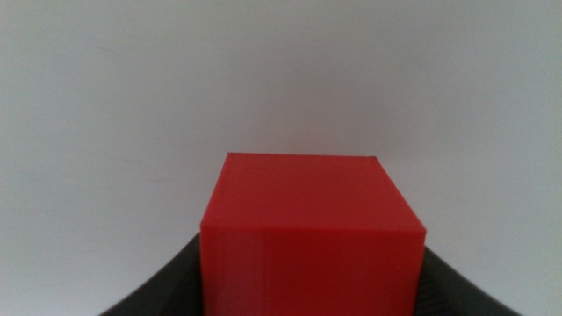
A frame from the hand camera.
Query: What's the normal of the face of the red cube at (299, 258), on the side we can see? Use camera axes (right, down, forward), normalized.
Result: [0.03, 0.27, -0.96]
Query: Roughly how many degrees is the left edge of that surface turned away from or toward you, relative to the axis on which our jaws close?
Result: toward by 2 degrees
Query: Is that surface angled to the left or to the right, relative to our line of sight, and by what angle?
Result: right by 5 degrees
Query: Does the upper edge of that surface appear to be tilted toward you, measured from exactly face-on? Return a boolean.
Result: true
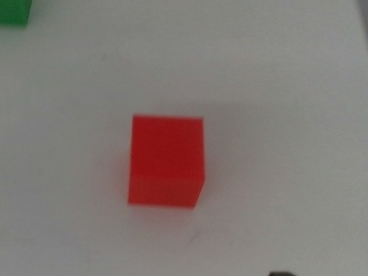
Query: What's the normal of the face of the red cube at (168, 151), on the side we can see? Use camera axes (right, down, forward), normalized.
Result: [0.13, -0.51, -0.85]
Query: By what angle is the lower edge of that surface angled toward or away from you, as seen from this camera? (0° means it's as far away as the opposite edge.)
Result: toward by 29 degrees
